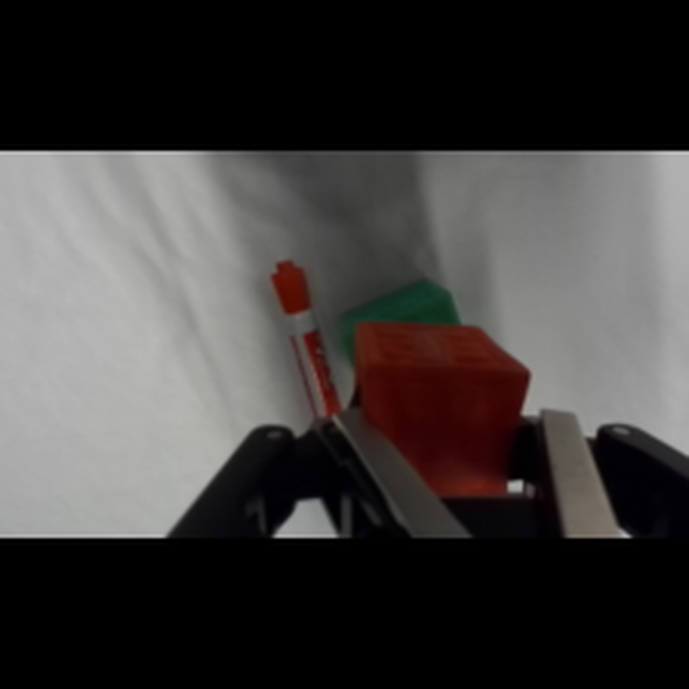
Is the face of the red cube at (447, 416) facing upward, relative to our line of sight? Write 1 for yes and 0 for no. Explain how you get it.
Normal (right, down, forward): [0.05, 0.26, -0.96]
Result: 0
